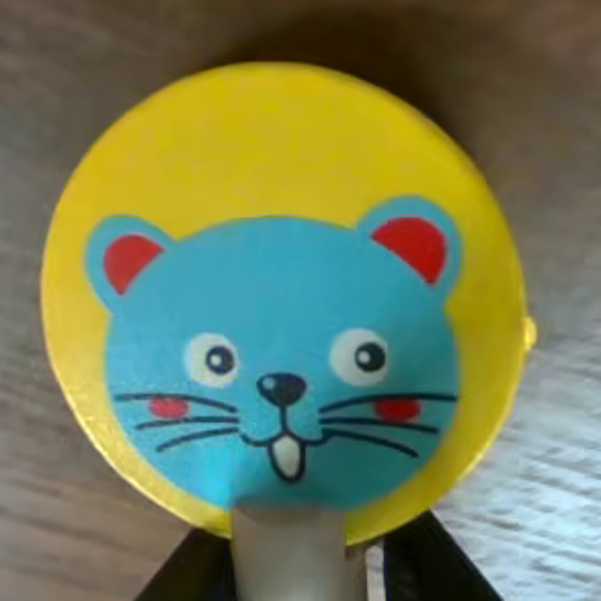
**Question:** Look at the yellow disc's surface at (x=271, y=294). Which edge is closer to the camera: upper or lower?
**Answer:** Upper

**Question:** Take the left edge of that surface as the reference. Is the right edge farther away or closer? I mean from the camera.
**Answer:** Closer

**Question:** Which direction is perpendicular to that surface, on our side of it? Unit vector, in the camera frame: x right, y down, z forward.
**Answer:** x=-0.10, y=0.29, z=-0.95

